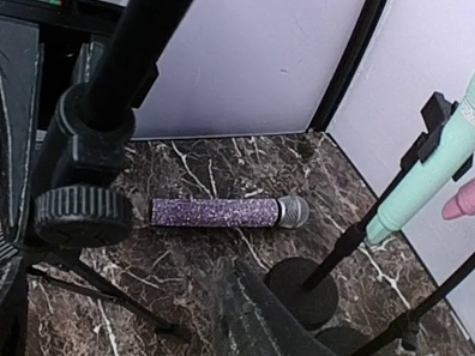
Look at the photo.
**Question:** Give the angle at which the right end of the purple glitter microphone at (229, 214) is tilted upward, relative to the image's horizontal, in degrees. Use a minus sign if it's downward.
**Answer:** 0

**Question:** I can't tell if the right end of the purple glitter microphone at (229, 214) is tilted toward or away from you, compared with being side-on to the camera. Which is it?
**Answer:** Away from me.

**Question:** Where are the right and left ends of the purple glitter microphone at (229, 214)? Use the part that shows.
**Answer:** (308, 212) and (149, 212)

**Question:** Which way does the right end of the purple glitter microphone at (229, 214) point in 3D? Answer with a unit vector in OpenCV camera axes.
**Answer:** [0.92, 0.03, 0.38]

